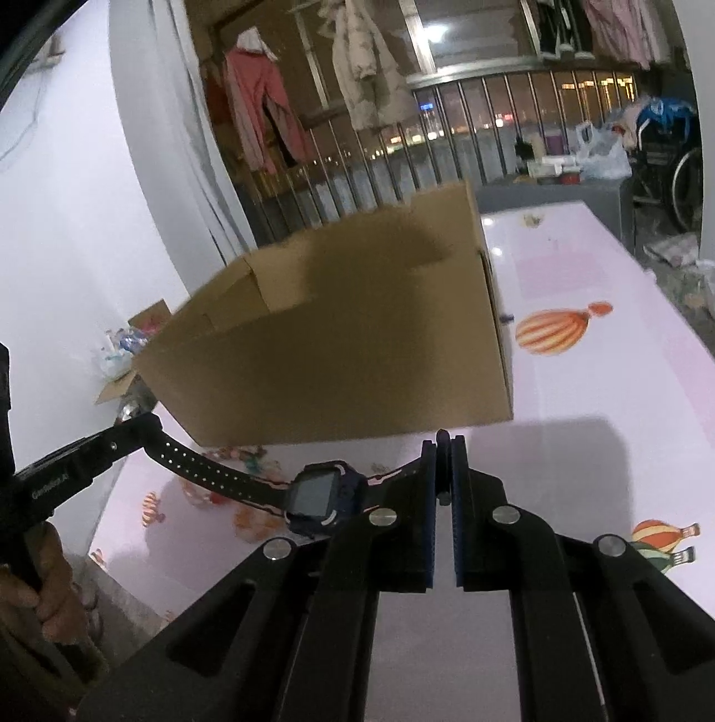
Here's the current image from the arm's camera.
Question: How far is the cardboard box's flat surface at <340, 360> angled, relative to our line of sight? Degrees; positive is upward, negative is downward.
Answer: -43

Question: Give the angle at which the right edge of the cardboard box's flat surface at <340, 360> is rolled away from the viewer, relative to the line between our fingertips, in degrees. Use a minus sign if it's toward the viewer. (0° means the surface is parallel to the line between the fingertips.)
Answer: -2

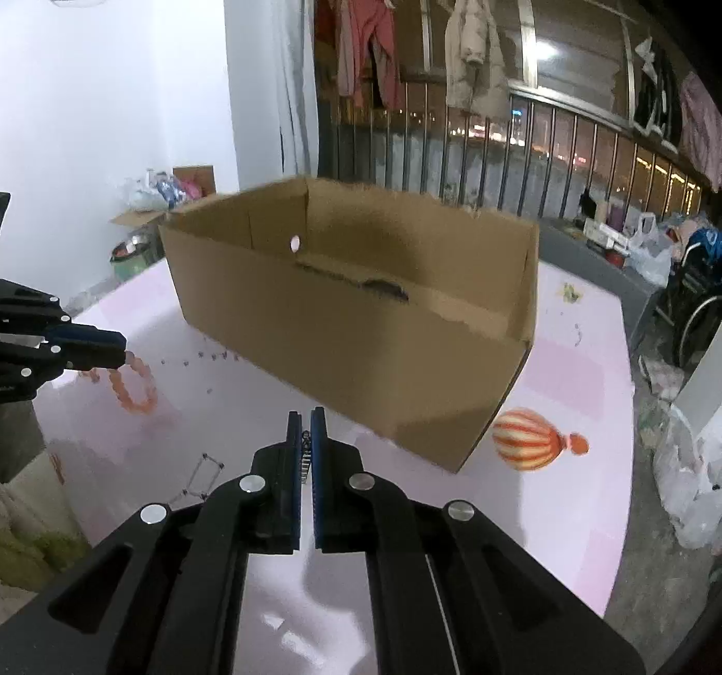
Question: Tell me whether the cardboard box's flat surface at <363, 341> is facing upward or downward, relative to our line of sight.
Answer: down

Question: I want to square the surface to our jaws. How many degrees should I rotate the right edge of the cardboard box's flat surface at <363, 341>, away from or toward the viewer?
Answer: turn it away from the viewer by 38°

